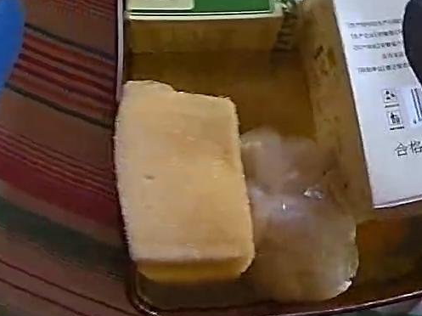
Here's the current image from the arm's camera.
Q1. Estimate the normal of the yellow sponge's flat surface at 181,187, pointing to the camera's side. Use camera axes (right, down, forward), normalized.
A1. (0.17, -0.28, -0.95)

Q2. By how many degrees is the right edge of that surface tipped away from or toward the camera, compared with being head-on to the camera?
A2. Away by 7°.

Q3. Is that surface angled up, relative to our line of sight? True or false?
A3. True.

